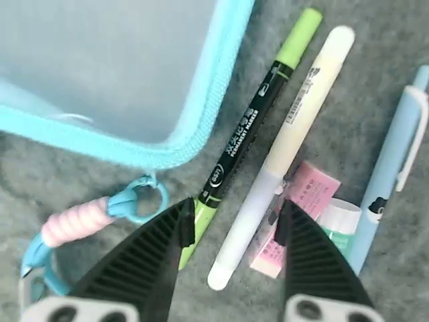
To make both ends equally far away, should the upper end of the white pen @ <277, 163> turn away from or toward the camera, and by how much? turn it away from the camera by 7°
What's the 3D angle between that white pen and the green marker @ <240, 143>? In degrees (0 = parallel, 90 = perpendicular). 4°
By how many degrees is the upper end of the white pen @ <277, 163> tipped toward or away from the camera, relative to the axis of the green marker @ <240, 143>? toward the camera by 3°
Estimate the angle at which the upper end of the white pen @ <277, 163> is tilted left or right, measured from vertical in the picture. right by 27°
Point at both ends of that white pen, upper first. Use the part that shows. <347, 26> and <213, 289>
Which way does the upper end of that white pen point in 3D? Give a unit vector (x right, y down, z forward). [0.42, -0.89, -0.19]
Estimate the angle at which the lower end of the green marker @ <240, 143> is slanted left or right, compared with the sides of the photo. left by 28°
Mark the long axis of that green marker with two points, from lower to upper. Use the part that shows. <175, 267> and <312, 8>
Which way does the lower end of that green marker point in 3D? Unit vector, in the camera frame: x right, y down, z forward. [-0.46, 0.88, 0.13]
